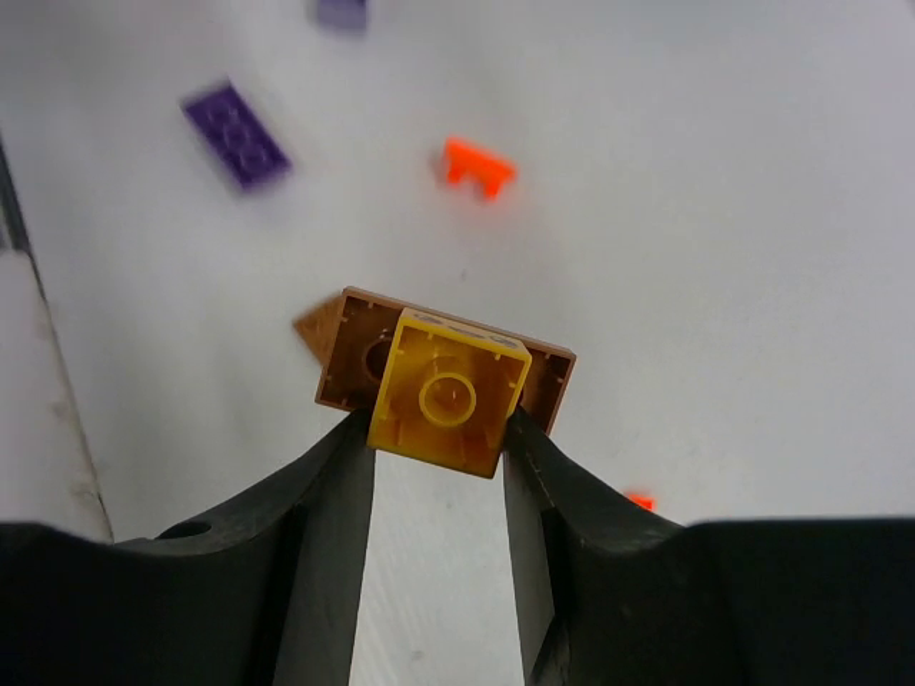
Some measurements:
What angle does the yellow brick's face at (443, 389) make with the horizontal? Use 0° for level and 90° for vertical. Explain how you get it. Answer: Normal (right, down, forward): x=0.04, y=0.10, z=-0.99
Up: x=0.19, y=-0.25, z=-0.95
Result: 22°
